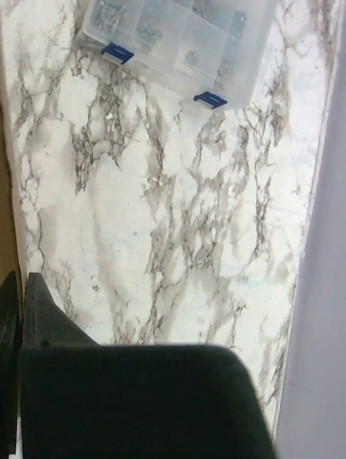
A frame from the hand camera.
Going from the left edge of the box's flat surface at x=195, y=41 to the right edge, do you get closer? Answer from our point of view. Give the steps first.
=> Normal (right, down, forward): x=0.56, y=-0.01, z=-0.83
Result: no
